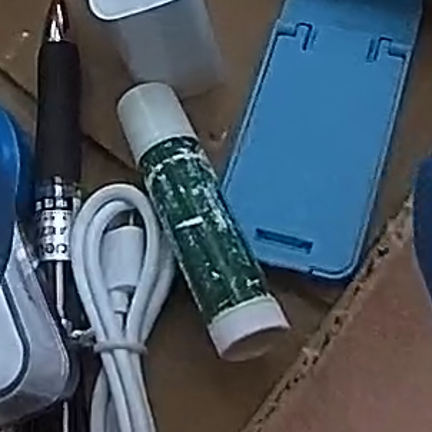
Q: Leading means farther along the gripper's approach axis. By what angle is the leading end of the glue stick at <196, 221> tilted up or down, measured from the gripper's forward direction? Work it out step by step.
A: Ends: upper <136, 85>; lower <258, 354>
Axis, lower to upper (right, down, forward): [-0.37, -0.80, 0.46]
Fingers: [-0.01, -0.54, 0.84]
Result: 27 degrees up.
